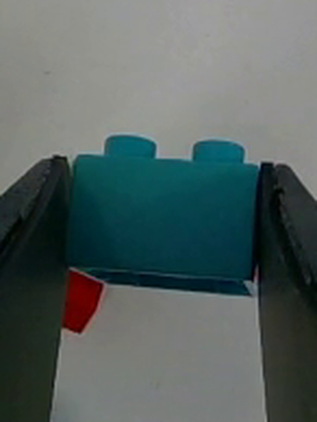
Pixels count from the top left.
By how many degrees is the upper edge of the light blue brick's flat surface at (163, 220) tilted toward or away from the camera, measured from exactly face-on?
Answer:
1° toward
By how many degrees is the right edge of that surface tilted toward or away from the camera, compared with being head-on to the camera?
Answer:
7° toward
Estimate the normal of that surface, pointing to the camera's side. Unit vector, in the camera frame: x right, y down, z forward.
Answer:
[-0.12, 0.00, -0.99]
